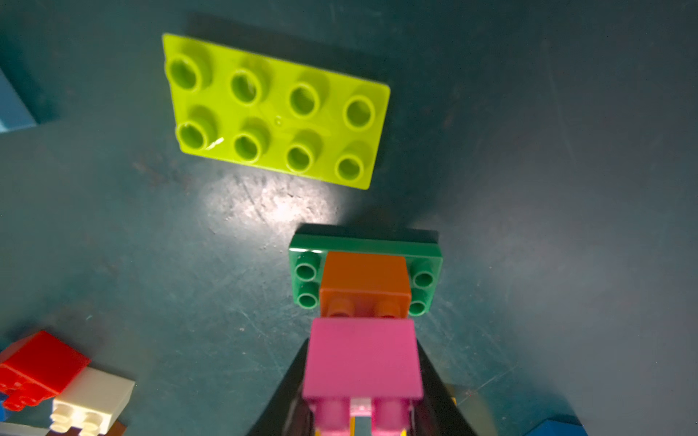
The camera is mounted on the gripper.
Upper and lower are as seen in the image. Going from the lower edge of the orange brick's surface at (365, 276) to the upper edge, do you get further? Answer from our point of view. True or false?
true
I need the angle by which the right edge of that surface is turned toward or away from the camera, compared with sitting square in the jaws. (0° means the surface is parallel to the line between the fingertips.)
away from the camera by 4°
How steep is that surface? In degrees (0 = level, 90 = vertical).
90°
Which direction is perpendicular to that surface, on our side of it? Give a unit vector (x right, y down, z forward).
[0.07, -0.86, -0.51]
